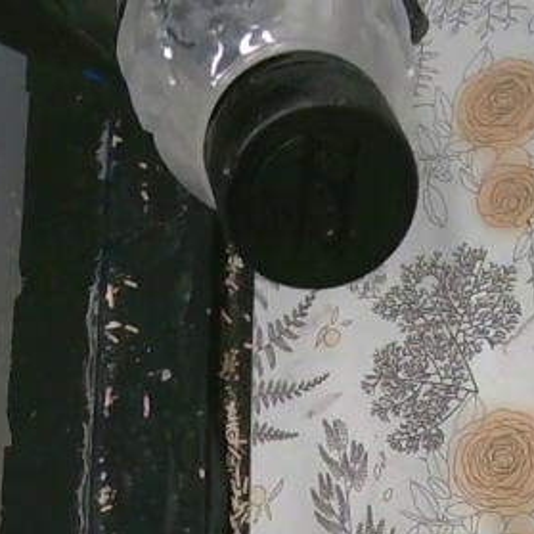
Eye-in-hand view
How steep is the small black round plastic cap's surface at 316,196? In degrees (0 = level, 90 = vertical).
58 deg
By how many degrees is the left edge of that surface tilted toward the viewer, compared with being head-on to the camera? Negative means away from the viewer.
7
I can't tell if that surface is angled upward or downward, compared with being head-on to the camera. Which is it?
down
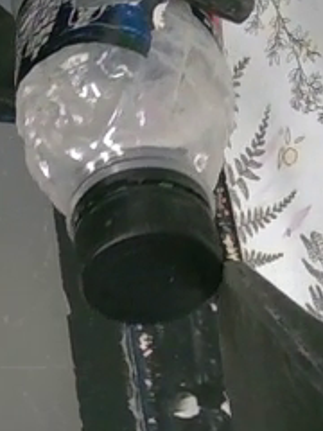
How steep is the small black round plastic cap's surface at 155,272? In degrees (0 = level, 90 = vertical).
65 deg
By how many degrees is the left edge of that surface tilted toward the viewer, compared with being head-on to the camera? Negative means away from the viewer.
4
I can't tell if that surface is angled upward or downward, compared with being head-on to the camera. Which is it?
down
